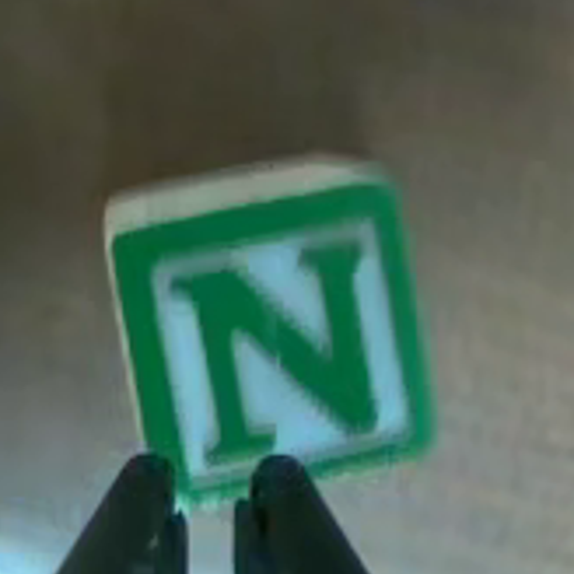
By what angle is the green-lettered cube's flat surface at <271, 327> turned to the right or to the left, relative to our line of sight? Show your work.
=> Normal (right, down, forward): [0.17, 0.14, -0.98]
Result: 9 degrees right.
